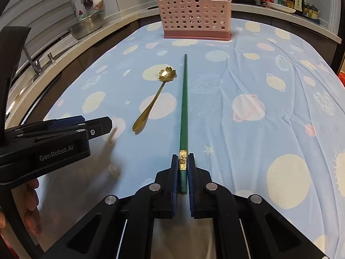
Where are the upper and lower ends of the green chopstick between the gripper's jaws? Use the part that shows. 185,54 and 182,194
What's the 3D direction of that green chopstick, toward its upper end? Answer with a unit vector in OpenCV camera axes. [0.07, -0.80, 0.60]
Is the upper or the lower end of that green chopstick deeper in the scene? upper
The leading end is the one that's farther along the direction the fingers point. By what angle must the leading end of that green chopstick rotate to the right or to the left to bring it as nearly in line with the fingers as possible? turn it 1 degree left
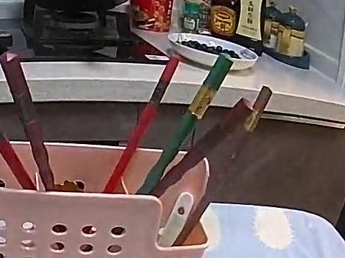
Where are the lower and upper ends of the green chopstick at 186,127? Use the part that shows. 140,196 and 227,56
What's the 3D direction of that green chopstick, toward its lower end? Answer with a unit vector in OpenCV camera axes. [-0.52, 0.78, 0.34]
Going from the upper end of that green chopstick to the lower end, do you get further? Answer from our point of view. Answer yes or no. yes
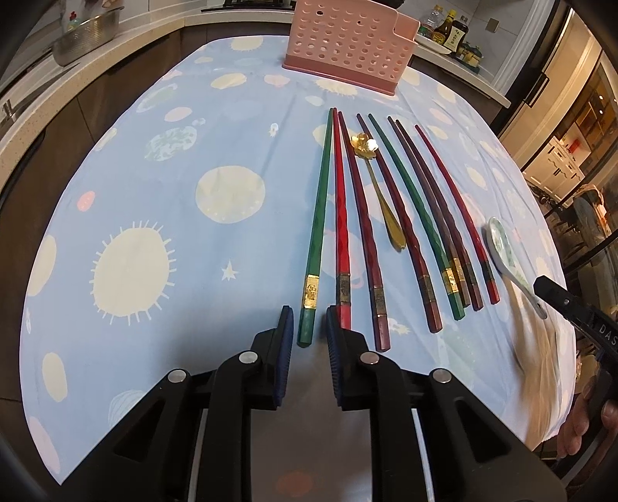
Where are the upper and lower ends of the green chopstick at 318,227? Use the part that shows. 331,108 and 303,347
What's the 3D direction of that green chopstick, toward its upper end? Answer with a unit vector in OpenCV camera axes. [0.12, -0.87, 0.48]
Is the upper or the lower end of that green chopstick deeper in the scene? upper
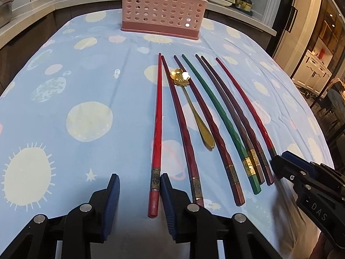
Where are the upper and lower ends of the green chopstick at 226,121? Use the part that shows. 182,54 and 257,193
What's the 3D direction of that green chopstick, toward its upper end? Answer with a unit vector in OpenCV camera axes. [-0.28, -0.81, 0.52]
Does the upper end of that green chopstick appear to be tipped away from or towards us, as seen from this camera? away
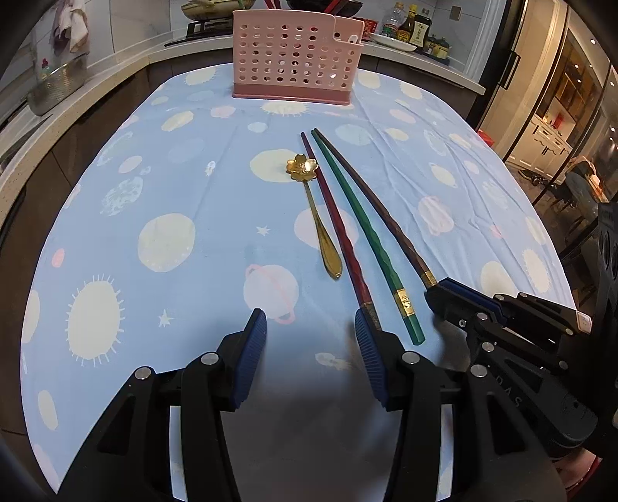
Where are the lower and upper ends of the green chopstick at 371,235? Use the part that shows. 420,344 and 311,130
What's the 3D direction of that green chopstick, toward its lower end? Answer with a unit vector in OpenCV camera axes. [0.28, 0.83, -0.49]
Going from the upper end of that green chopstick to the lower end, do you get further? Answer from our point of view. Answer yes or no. no
